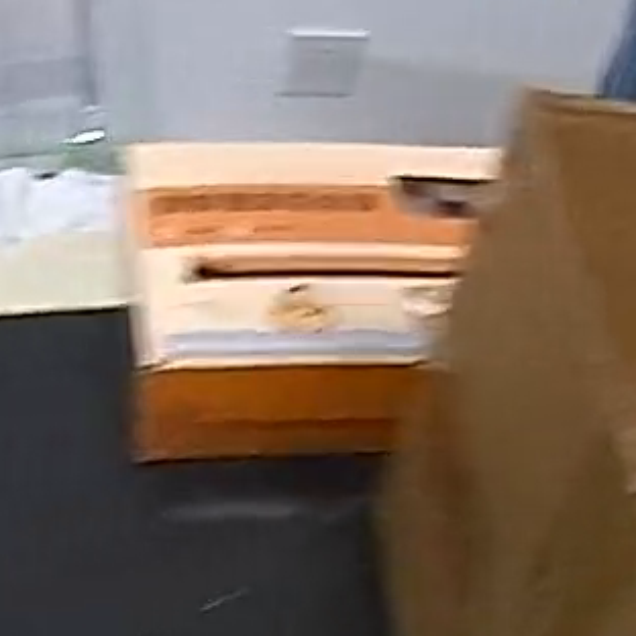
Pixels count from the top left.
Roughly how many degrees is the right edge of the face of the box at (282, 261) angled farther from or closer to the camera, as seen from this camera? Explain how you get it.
Normal (right, down, forward): [0.16, -0.66, -0.73]
Result: 11 degrees farther
